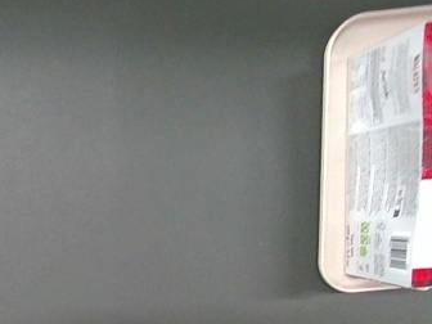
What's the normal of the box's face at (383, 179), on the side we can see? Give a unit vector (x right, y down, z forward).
x=-0.95, y=0.05, z=-0.32
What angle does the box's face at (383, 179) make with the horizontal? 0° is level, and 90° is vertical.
90°
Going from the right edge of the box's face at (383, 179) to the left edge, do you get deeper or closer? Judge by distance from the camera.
Deeper
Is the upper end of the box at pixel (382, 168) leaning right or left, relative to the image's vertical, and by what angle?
Left by 1°
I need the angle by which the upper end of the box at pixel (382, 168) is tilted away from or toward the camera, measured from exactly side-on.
Away by 5°
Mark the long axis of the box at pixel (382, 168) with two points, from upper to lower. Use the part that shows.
(381, 36) and (384, 288)
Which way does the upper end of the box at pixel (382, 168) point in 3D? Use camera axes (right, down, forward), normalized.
x=-0.10, y=-0.99, z=0.13
